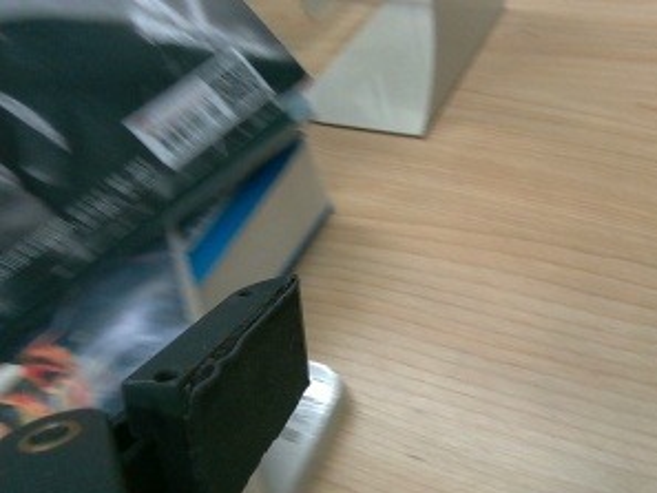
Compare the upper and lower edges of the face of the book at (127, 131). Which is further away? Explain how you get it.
Normal (right, down, forward): [0.11, -0.18, -0.98]
Result: Upper

